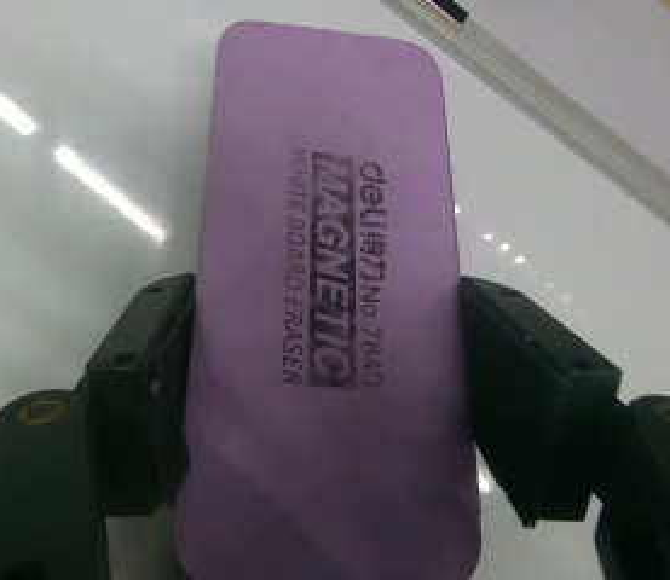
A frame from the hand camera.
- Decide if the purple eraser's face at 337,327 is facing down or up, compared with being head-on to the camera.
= Up.
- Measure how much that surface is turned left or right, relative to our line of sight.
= Right by 11°.
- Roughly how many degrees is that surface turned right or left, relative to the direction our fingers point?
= Right by 4°.
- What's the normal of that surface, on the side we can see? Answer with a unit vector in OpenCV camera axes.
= (0.19, -0.26, -0.95)
